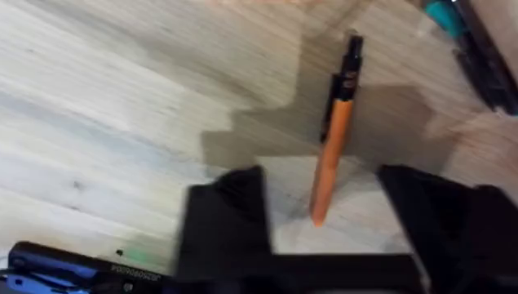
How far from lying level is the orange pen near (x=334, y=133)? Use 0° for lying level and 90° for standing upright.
1 degree
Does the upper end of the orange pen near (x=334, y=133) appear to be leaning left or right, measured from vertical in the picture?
right
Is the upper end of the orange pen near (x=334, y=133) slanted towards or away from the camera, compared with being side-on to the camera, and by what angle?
37 degrees towards
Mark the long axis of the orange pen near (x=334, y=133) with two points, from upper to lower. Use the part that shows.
(x=355, y=35) and (x=314, y=225)
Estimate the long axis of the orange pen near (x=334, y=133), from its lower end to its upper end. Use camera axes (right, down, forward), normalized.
(0.02, -0.79, -0.61)
